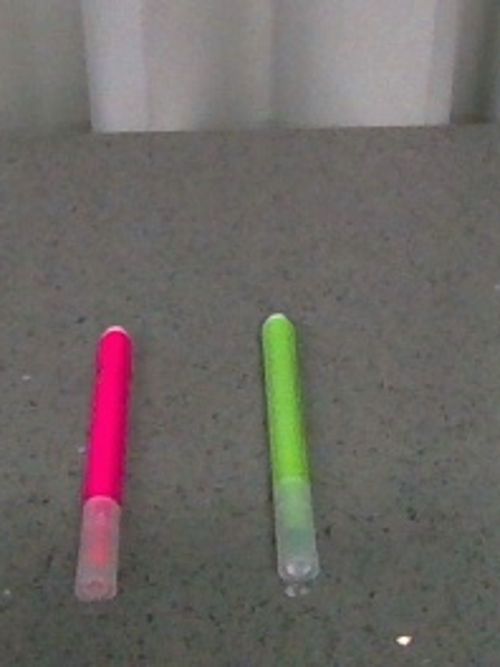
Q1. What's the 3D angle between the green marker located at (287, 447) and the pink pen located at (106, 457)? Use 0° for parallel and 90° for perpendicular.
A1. 1 degree.

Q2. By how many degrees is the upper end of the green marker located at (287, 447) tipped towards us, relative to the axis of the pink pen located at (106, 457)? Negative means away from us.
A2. 0

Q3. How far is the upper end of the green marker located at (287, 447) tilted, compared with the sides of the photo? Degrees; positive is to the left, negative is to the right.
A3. 5

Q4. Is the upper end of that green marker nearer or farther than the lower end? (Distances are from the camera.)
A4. Farther.

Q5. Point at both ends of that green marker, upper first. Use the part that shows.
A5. (276, 314) and (300, 592)

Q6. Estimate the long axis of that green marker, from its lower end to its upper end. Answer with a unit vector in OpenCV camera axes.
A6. (-0.04, -0.73, 0.68)

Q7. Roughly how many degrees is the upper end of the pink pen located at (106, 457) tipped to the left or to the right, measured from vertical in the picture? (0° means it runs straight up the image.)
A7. 4 degrees right.

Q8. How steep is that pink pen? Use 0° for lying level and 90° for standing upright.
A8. 3 degrees.

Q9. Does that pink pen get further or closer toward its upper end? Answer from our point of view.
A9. Further.

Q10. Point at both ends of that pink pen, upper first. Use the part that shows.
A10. (116, 326) and (95, 600)

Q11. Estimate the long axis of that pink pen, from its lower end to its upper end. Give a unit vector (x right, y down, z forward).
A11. (-0.05, -0.73, 0.68)

